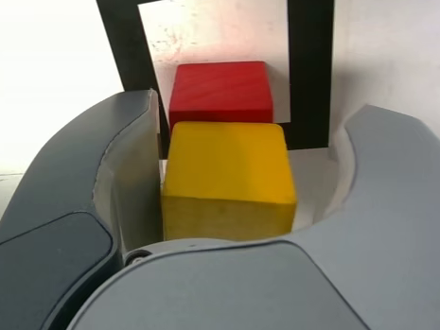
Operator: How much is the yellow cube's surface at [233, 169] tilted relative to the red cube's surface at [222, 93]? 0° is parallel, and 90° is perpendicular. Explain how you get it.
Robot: Normal (right, down, forward): (-0.01, -0.67, -0.74)
Other normal: (-0.02, -0.73, -0.68)
Result: 5°
